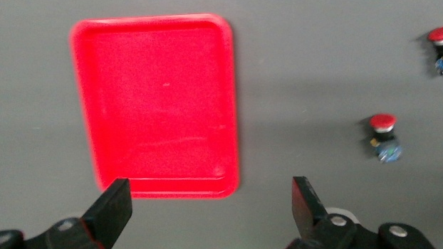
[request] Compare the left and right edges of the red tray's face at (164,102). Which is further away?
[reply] Left.
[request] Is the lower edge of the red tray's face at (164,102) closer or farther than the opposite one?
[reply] Farther.
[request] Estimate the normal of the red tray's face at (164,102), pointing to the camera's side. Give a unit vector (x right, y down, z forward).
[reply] (-0.10, 0.38, -0.92)
